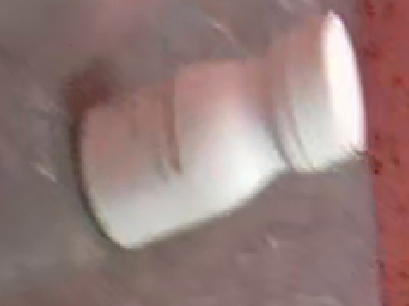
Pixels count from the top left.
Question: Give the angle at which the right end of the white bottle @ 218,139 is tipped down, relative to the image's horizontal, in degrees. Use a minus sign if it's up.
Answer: -24

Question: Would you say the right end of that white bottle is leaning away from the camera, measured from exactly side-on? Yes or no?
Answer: No.

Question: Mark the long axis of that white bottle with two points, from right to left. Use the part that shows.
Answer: 359,75 and 86,199

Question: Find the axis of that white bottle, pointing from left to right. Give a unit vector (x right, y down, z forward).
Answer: x=0.91, y=-0.32, z=-0.27

